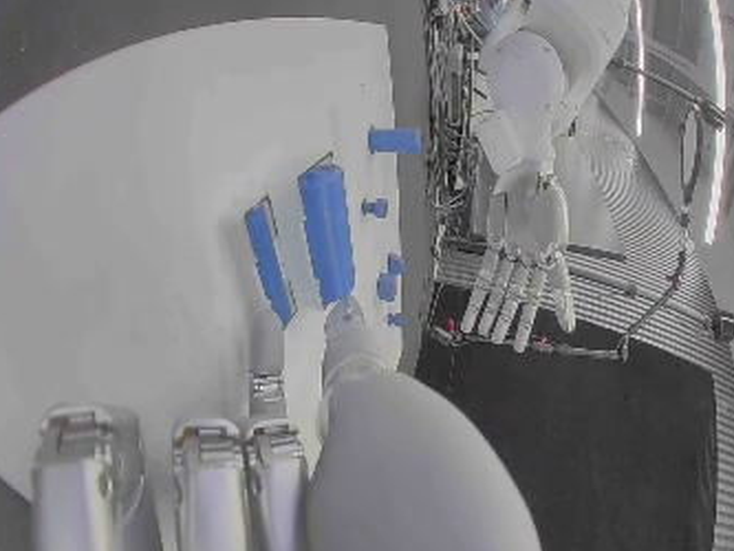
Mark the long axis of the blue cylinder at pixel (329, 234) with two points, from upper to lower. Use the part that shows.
(318, 165) and (339, 302)
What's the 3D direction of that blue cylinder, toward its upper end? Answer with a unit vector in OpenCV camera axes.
[-0.10, -0.89, -0.45]
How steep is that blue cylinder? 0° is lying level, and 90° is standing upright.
1 deg
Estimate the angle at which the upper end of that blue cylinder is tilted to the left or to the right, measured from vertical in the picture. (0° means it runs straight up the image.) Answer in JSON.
{"direction": "left", "degrees": 9}
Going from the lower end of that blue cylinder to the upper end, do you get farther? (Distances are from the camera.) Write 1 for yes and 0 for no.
0
